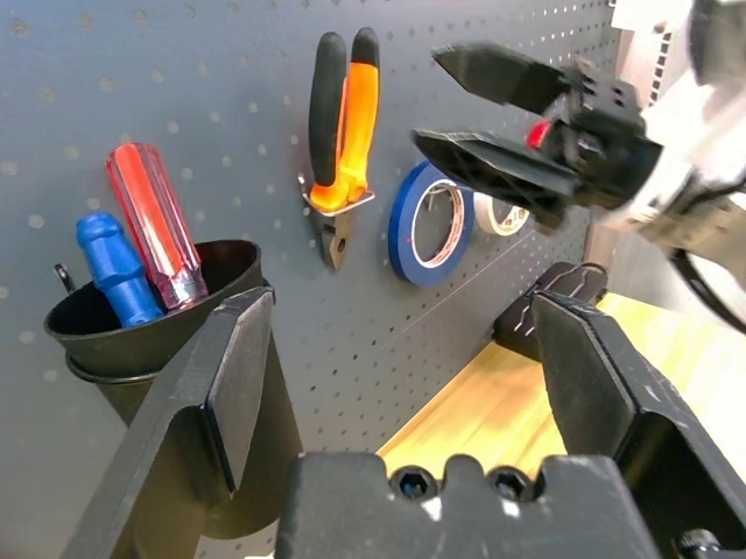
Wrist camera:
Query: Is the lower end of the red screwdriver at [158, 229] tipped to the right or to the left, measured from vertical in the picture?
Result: Right
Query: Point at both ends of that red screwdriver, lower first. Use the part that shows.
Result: [190, 307] and [123, 144]
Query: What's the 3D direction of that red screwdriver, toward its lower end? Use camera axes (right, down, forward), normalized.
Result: x=0.35, y=0.93, z=0.08
